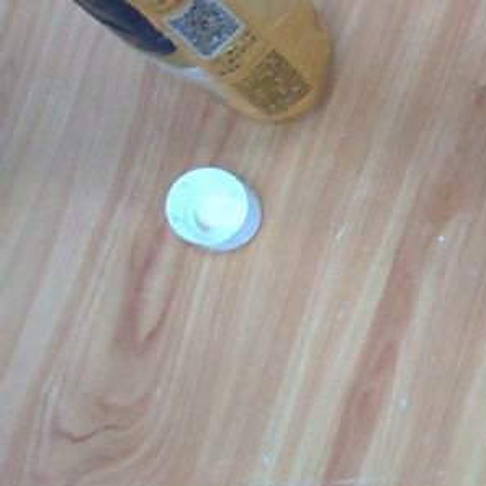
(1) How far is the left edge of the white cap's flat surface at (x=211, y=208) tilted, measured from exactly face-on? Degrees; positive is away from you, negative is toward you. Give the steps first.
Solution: Normal (right, down, forward): [-0.45, -0.18, -0.87]
Result: 29
